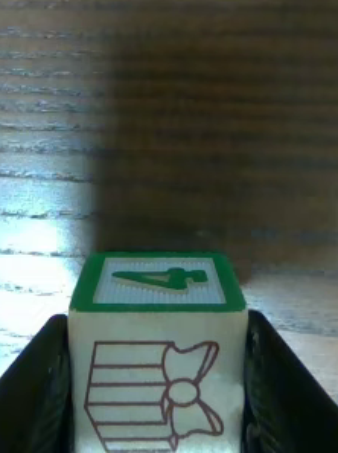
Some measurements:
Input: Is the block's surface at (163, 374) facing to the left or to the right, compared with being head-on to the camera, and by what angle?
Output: 0°
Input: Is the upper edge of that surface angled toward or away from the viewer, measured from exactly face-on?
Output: toward the viewer
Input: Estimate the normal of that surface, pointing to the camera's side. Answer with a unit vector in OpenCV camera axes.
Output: (0.01, 0.25, -0.97)
